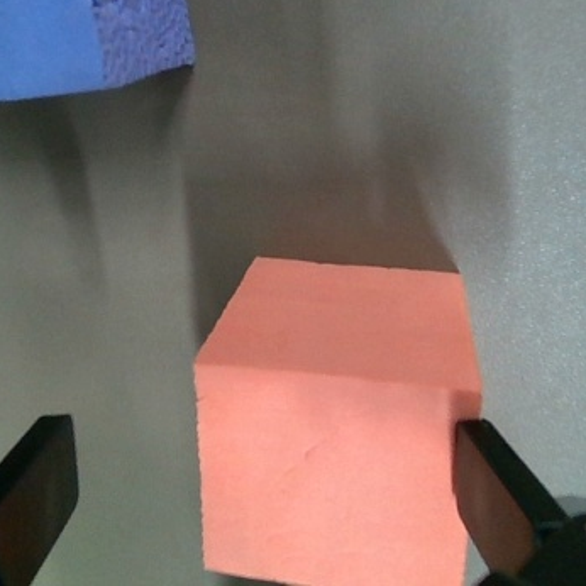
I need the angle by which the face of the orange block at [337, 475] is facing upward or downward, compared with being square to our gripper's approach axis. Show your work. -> Normal (right, down, forward): [-0.15, 0.41, -0.90]
Fingers: [0.02, -0.28, 0.96]
Result: downward by 8°
